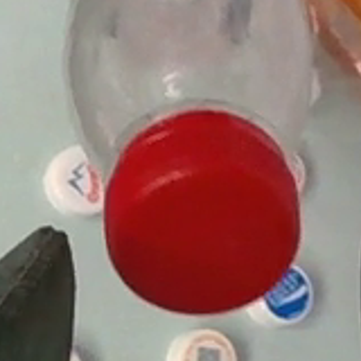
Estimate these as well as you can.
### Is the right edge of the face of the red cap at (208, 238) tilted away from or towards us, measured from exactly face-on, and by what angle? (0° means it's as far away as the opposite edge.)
Away by 3°.

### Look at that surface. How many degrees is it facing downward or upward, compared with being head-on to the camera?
Down by 32°.

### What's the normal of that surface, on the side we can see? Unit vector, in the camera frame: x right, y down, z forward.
x=0.02, y=0.48, z=-0.87

